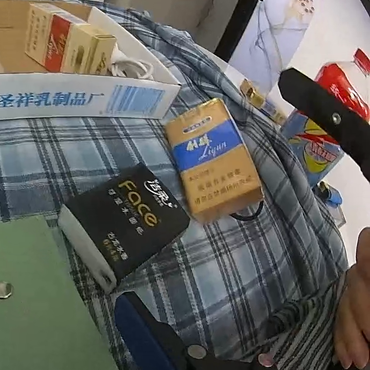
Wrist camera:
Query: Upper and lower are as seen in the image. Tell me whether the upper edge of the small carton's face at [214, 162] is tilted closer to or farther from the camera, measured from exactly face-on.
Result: farther from the camera
